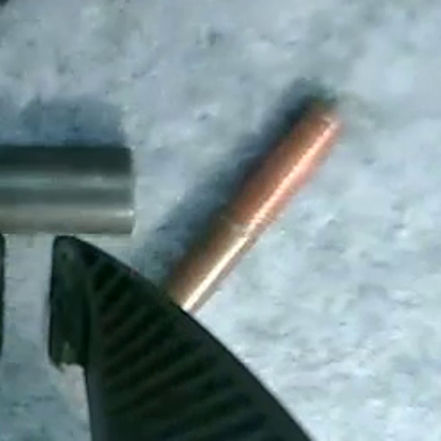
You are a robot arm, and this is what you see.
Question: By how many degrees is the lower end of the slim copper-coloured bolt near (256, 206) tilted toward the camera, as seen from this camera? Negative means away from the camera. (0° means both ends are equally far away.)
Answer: -16

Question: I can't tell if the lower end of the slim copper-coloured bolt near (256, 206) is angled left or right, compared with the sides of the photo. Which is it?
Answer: Left

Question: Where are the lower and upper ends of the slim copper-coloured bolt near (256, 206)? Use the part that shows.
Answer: (176, 302) and (337, 108)

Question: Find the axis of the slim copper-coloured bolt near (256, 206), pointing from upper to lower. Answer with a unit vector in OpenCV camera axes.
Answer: [-0.60, 0.74, 0.31]

